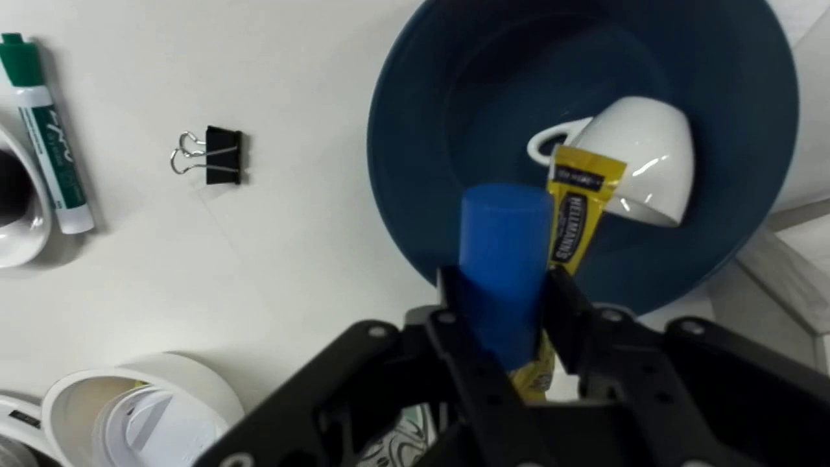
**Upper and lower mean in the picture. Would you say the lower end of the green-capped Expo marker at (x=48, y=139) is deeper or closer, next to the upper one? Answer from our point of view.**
Deeper

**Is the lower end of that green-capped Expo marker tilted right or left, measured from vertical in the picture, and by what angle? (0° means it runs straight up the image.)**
Right by 19 degrees

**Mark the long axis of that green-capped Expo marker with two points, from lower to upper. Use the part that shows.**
(x=81, y=233) and (x=11, y=33)

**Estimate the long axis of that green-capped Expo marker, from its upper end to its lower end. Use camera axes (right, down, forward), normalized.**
x=0.03, y=0.92, z=0.40

